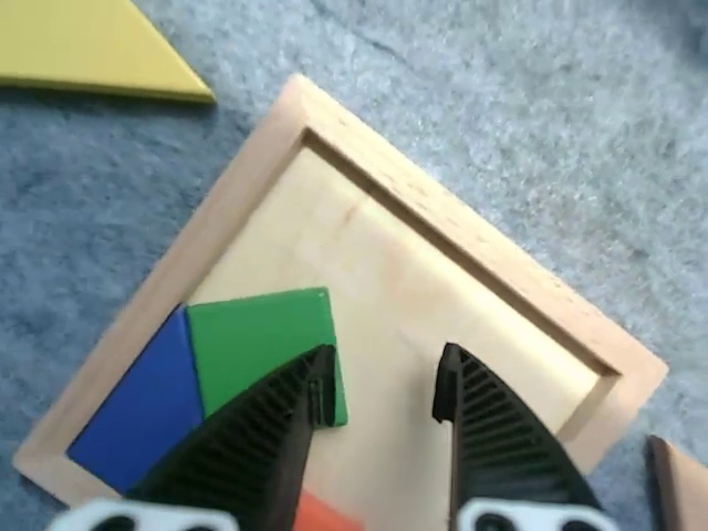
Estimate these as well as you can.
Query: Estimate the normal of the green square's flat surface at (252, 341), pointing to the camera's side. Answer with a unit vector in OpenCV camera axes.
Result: [0.02, 0.05, -1.00]
